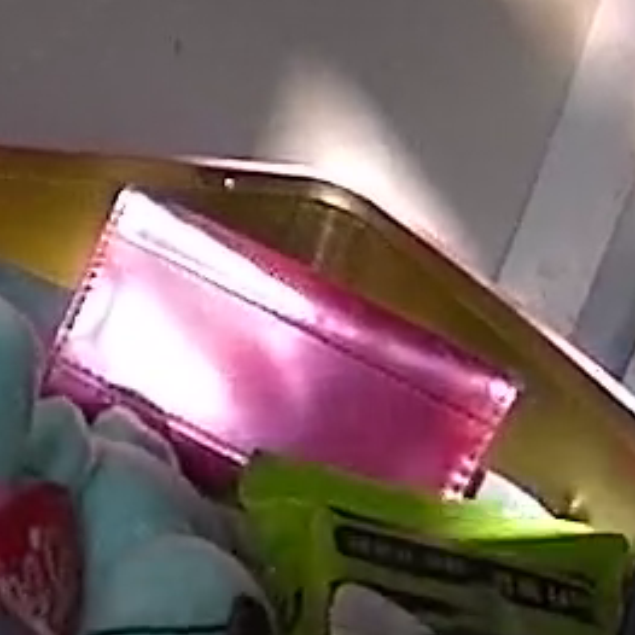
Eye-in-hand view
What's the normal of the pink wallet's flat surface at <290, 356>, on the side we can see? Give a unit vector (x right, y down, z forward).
(-0.04, -0.01, -1.00)
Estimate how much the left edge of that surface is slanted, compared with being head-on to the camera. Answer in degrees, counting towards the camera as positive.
-3
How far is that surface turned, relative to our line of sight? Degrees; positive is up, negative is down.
0
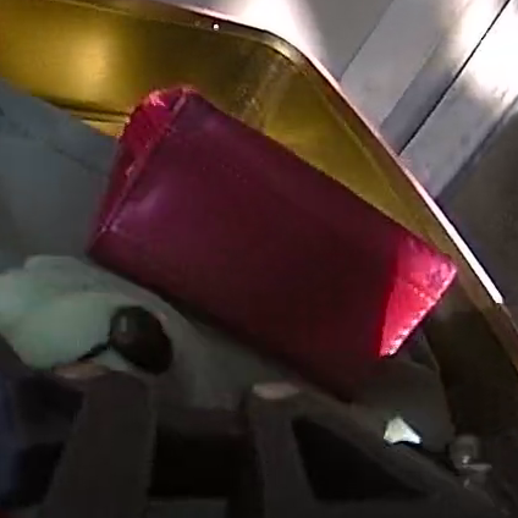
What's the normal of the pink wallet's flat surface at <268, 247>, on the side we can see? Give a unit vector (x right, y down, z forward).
(0.27, 0.15, -0.95)
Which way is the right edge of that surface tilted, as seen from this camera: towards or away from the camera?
away from the camera
